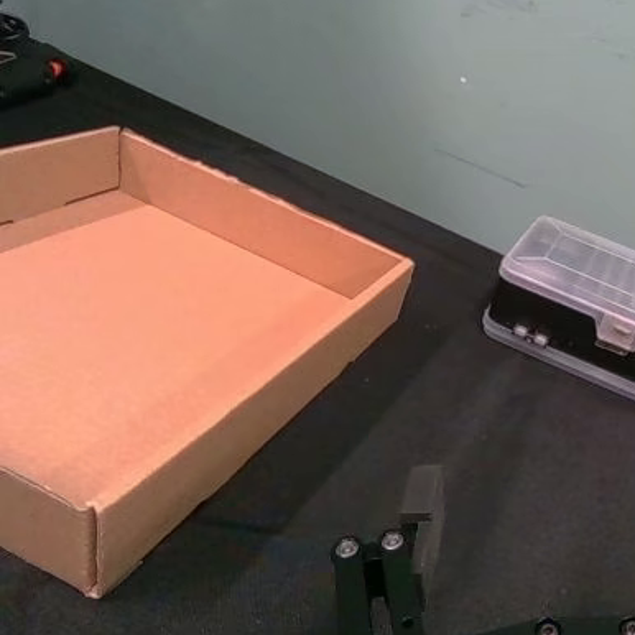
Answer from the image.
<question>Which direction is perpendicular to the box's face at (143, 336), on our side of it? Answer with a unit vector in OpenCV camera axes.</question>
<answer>[0.14, -0.79, -0.59]</answer>
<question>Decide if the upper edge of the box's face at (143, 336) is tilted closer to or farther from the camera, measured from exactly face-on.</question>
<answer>farther</answer>
